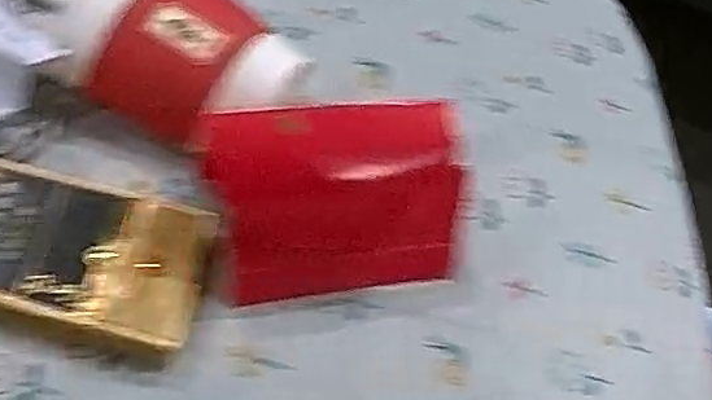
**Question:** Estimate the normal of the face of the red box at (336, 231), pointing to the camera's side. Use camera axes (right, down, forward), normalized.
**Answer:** (0.36, 0.49, -0.80)

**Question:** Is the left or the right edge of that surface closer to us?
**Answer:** left

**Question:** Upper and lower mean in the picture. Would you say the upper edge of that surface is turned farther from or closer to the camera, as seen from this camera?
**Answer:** closer

